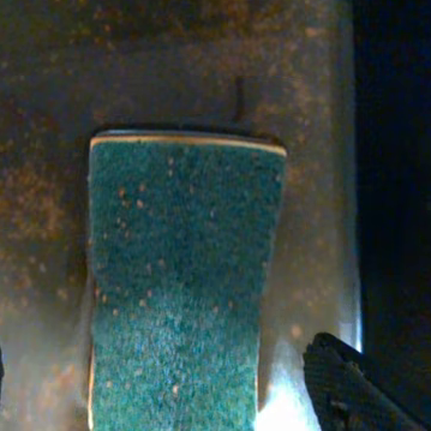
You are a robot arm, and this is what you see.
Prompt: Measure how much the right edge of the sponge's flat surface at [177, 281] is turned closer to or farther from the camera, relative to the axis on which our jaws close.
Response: Closer by 1°.

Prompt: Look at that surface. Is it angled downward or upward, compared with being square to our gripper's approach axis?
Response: Up.

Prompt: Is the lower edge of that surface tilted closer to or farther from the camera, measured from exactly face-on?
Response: Farther.

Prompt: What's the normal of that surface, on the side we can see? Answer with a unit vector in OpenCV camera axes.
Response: (0.14, 0.12, -0.98)

